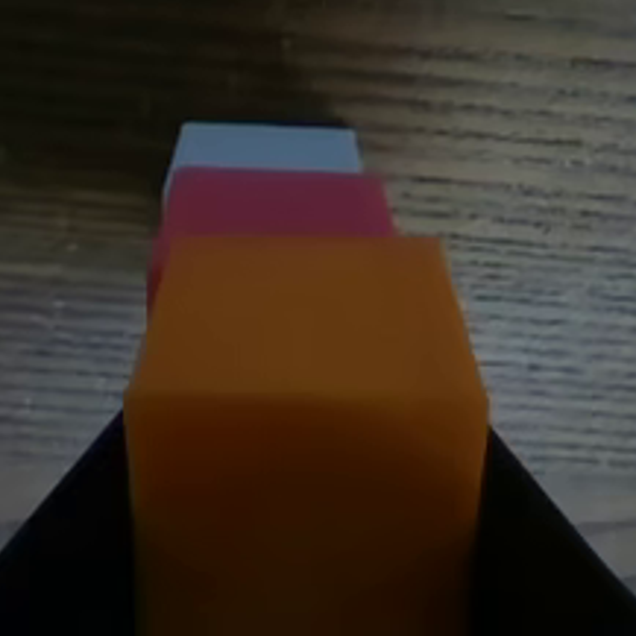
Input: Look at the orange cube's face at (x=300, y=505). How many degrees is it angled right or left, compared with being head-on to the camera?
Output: 1° right
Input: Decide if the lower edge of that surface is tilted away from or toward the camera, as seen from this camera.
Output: away from the camera
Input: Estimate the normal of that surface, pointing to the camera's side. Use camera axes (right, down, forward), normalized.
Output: x=0.03, y=0.45, z=-0.89
